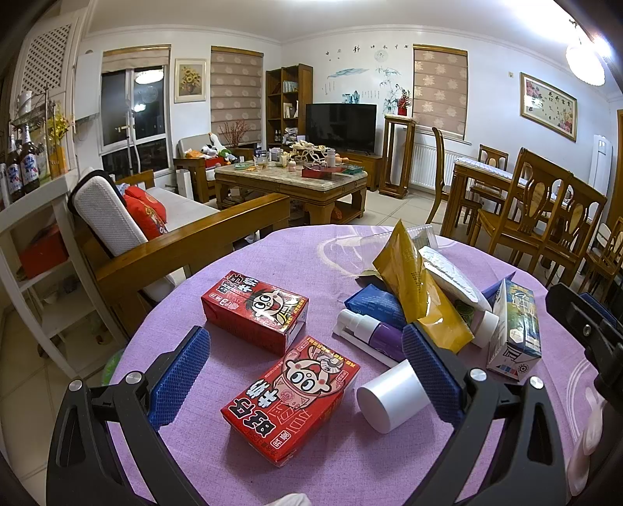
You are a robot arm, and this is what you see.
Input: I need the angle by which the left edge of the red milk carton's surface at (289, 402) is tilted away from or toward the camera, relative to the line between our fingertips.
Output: Toward the camera by 1 deg
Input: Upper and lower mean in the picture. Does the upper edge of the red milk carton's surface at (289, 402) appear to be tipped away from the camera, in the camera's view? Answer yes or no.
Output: Yes
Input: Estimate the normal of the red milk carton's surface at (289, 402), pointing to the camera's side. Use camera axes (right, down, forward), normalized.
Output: [0.04, -0.85, -0.53]
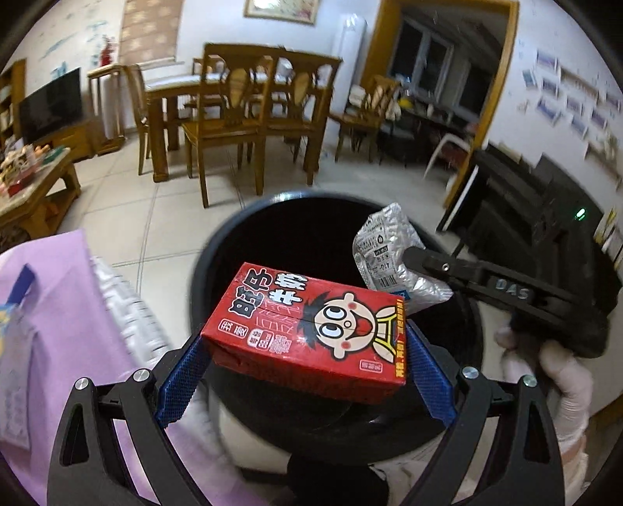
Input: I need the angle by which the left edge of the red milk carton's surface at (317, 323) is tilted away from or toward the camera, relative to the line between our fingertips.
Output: Toward the camera by 4 deg
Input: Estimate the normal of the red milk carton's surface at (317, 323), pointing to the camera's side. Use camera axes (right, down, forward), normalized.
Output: [0.09, -0.78, -0.62]
